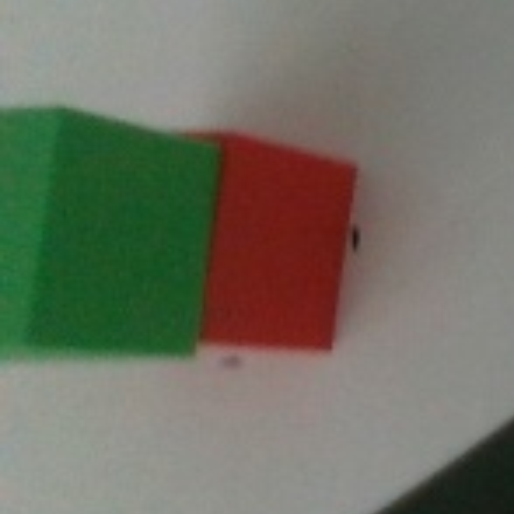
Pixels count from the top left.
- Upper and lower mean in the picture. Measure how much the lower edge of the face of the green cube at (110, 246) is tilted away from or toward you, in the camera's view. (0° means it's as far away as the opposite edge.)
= 5° toward me
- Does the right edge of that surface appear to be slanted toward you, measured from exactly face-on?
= No
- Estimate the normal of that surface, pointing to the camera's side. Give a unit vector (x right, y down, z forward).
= [0.75, -0.06, -0.65]
